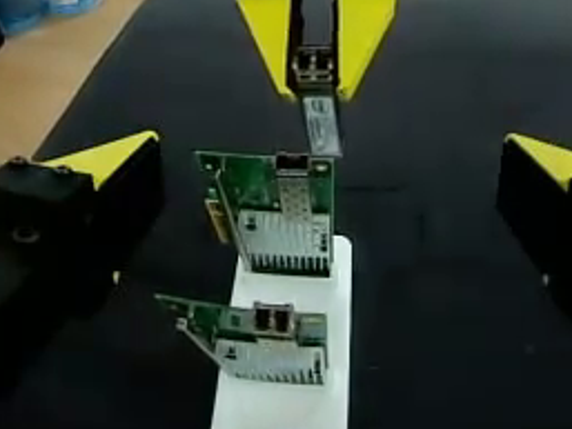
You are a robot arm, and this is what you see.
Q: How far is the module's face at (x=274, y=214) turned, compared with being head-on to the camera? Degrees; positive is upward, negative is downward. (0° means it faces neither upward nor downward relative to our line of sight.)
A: -55
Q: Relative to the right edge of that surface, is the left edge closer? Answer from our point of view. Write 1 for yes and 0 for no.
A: 0
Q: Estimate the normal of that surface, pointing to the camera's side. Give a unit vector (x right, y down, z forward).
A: [-0.11, 0.81, -0.58]
